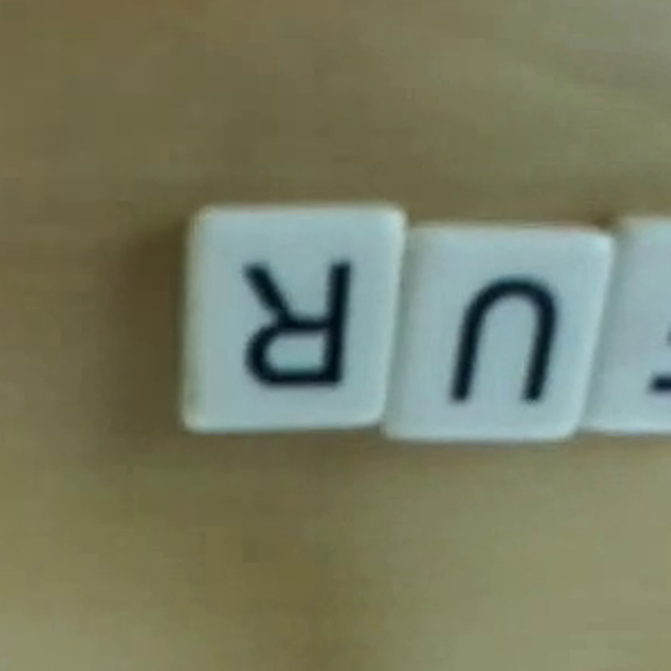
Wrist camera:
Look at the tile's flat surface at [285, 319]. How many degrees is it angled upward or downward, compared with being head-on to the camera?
19 degrees downward.
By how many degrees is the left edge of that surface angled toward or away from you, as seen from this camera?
11 degrees toward me.
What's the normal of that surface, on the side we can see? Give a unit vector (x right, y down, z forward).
x=0.20, y=0.33, z=-0.92
